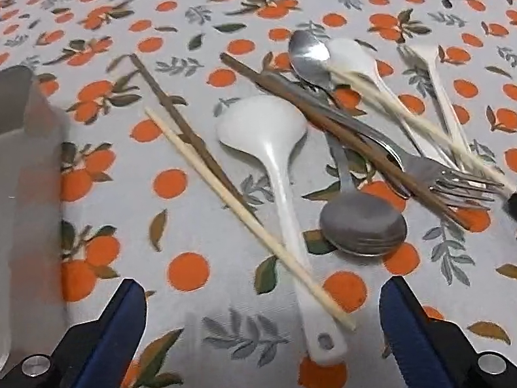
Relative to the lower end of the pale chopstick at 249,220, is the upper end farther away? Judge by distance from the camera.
Yes.
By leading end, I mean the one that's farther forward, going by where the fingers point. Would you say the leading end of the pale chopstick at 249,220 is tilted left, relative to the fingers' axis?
Yes.
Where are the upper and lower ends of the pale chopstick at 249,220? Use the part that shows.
145,108 and 355,329
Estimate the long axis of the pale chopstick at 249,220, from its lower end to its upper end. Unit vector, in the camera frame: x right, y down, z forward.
x=-0.63, y=-0.62, z=0.47
